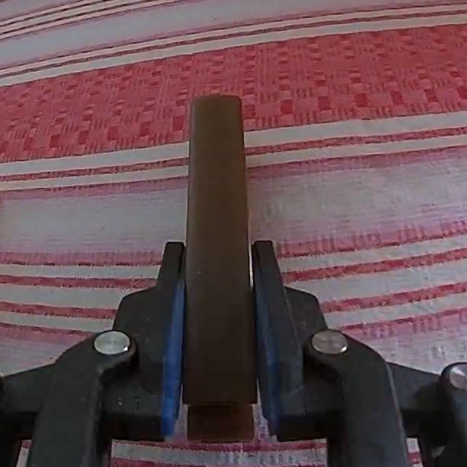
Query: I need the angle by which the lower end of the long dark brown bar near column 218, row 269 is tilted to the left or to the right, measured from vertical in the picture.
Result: 0 deg
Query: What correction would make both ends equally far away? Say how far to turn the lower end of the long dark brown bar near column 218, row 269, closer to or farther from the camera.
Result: Turn it farther from the camera by 29 deg
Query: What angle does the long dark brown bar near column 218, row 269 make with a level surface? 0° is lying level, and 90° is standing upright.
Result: 1 deg
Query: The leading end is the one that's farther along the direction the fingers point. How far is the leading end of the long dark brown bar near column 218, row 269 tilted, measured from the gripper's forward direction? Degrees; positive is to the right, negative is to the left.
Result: 0
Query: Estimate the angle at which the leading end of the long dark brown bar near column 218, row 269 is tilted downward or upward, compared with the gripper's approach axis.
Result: Up by 34 deg
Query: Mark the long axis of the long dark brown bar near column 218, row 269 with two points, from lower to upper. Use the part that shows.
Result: column 218, row 442 and column 218, row 94
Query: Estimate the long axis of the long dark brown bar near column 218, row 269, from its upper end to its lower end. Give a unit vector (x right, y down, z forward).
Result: [0.02, 0.88, -0.48]
